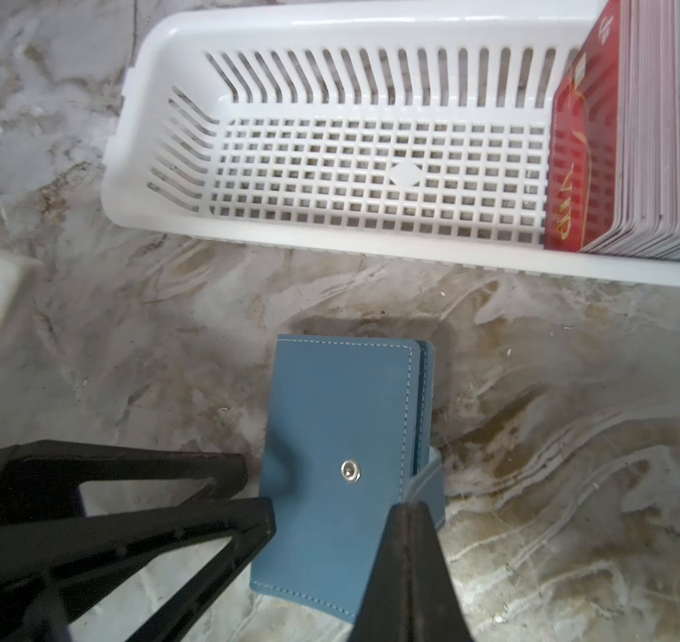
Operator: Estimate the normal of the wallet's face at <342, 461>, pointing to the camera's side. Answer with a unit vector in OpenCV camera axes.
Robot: x=-0.47, y=-0.16, z=-0.87
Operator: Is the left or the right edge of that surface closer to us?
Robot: Right.
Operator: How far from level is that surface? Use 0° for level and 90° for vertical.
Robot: 8°.
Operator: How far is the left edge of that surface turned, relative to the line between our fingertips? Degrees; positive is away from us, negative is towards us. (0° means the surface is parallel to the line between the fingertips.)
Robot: 18
